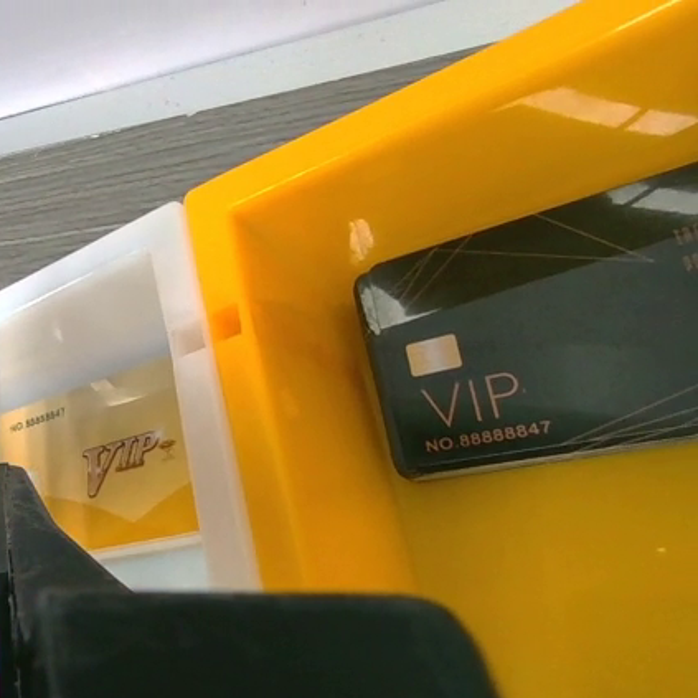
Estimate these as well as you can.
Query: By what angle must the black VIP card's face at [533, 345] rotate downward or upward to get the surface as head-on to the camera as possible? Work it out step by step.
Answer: Normal (right, down, forward): x=-0.26, y=-0.21, z=-0.94
Result: turn it downward by 12 degrees
